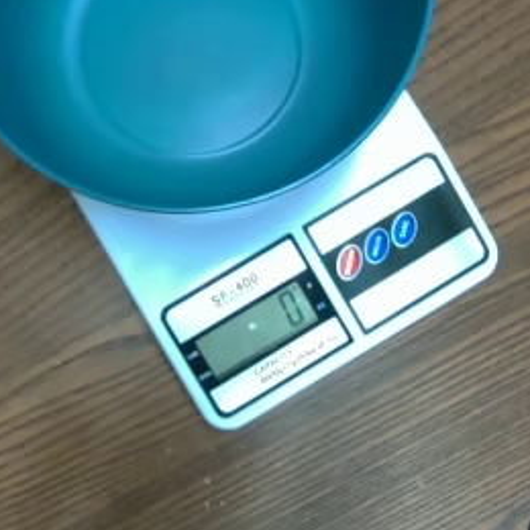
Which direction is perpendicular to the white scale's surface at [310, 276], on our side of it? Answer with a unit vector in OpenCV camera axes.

[0.11, -0.03, -0.99]

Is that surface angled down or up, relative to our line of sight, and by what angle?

Up by 1 degree.

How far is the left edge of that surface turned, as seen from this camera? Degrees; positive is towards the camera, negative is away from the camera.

10

